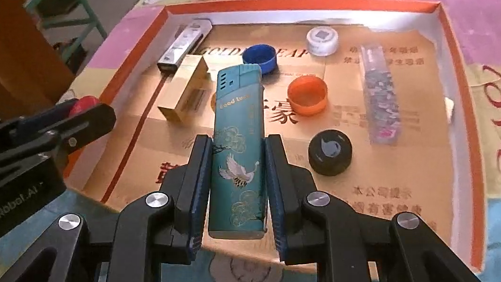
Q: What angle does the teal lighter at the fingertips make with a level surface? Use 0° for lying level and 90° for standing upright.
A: 7°.
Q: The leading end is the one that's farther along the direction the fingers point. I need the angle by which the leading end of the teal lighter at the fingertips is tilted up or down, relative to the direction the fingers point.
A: Up by 36°.
